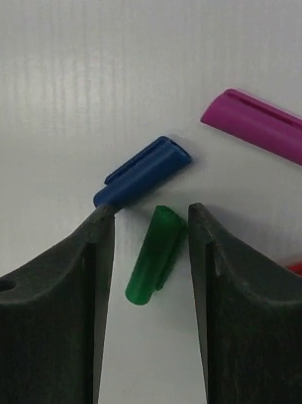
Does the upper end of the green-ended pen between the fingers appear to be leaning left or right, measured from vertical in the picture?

Right.

